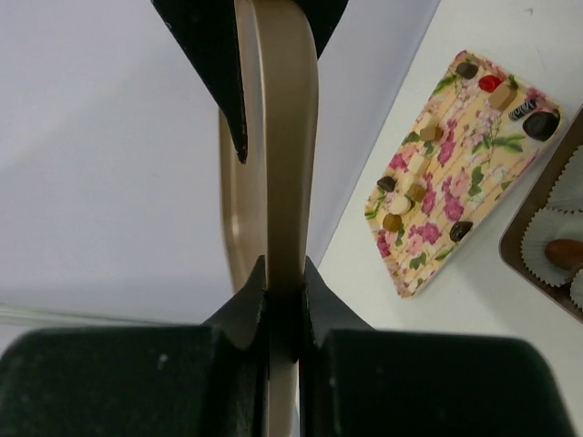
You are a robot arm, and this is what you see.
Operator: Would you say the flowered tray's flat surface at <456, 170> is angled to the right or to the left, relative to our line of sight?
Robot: Left
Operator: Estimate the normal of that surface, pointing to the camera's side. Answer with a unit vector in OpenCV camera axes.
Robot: x=-0.93, y=-0.18, z=-0.33
